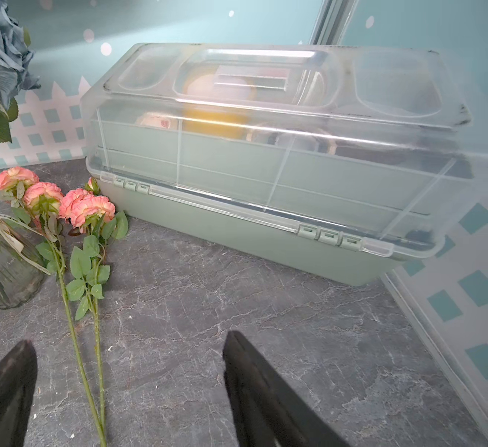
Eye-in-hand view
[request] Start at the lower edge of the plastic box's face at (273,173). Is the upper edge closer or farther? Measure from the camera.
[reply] Closer.
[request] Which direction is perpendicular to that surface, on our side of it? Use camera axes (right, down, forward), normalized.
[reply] (-0.13, 0.63, -0.76)
